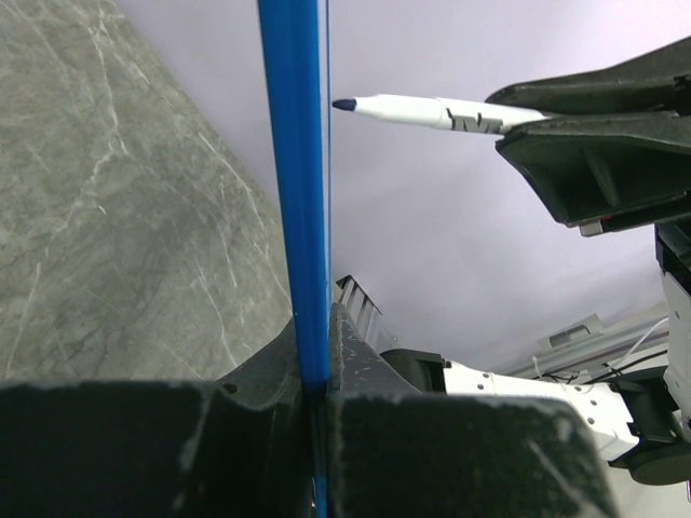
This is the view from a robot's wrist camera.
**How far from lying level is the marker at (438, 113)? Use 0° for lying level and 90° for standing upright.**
36 degrees

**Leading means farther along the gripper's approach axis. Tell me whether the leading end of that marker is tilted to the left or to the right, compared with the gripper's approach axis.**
Right

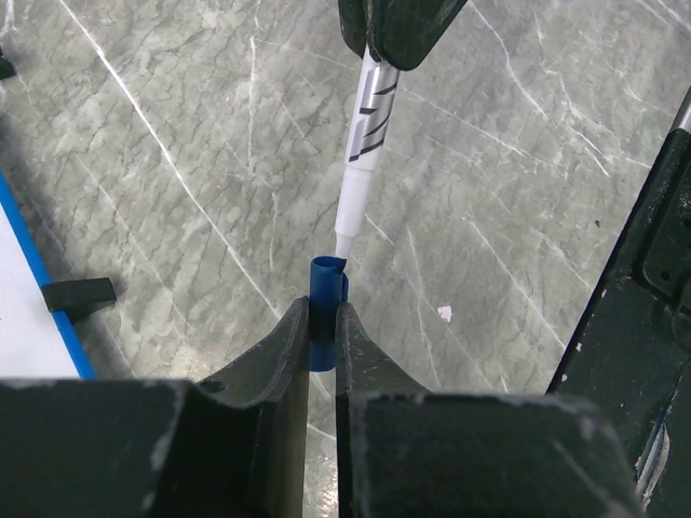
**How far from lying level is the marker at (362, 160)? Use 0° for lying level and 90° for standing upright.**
43 degrees

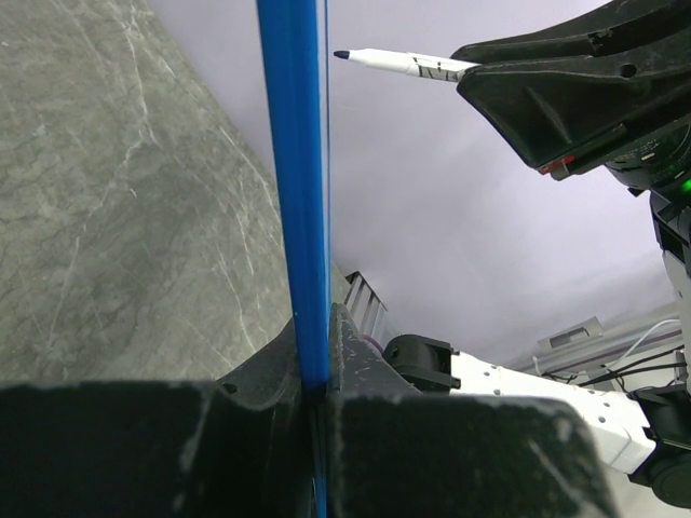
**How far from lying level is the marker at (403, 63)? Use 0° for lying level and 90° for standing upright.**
40 degrees

